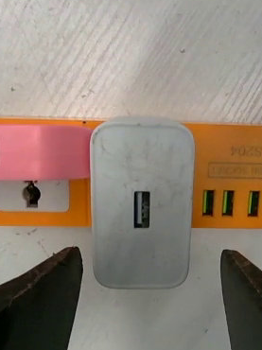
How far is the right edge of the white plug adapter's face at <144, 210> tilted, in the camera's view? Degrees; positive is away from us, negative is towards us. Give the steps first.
Normal (right, down, forward): [-0.04, 0.16, -0.99]
Result: 0
